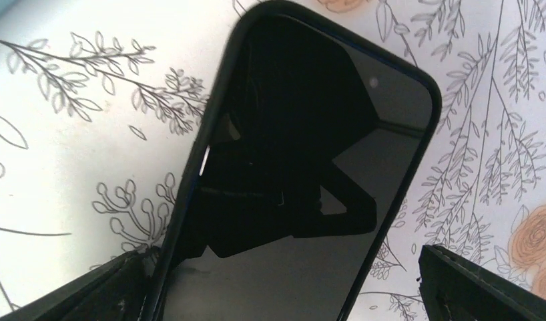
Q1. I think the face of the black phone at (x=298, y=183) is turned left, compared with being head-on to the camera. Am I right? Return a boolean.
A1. False

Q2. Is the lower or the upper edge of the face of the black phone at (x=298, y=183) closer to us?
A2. Upper

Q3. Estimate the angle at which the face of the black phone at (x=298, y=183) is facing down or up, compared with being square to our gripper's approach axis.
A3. 8 deg up

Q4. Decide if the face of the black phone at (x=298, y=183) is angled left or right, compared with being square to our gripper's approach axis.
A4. Right

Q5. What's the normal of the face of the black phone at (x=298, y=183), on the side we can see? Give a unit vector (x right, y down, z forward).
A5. x=0.26, y=0.28, z=-0.92

